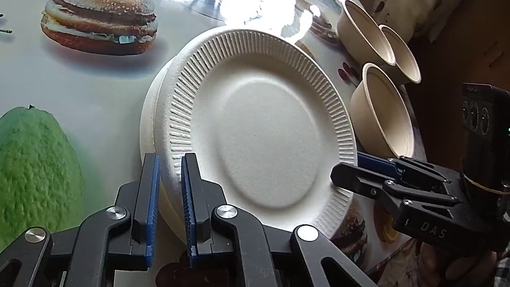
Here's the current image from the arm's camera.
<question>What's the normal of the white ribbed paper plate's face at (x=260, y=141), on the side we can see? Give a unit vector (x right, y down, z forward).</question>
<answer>(0.64, -0.22, -0.74)</answer>
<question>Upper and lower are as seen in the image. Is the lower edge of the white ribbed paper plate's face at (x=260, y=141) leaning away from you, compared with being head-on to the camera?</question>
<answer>no</answer>
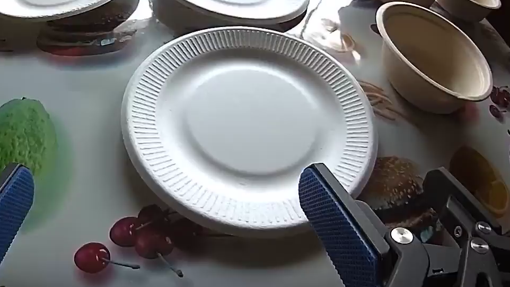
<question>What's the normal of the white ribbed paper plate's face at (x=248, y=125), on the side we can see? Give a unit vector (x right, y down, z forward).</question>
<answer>(0.20, -0.54, -0.82)</answer>
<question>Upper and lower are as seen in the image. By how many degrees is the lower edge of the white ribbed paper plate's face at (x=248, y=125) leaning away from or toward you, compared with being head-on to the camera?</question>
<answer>toward by 37 degrees</answer>
